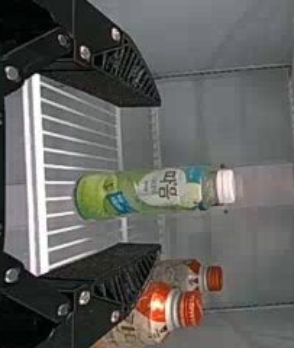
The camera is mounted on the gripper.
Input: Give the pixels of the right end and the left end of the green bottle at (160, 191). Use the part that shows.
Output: (235, 184) and (74, 199)
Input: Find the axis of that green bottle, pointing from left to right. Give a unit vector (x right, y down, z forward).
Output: (0.94, -0.09, -0.32)
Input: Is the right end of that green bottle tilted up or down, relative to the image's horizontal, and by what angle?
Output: Up by 5 deg
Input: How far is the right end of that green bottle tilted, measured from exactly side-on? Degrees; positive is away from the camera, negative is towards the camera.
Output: -18
